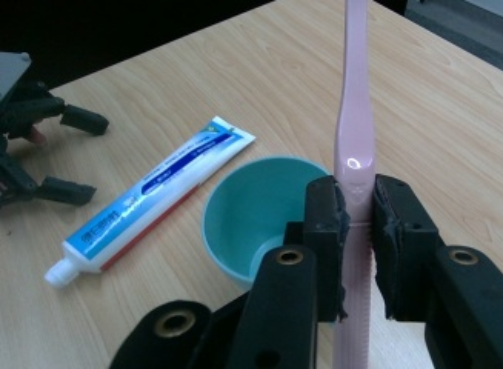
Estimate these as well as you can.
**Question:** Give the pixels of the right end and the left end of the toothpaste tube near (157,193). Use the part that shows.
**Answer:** (241,122) and (51,284)

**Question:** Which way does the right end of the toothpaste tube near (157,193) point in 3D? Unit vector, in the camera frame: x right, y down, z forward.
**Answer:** x=0.62, y=-0.66, z=0.42

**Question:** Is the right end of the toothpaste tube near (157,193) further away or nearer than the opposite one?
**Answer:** Further away

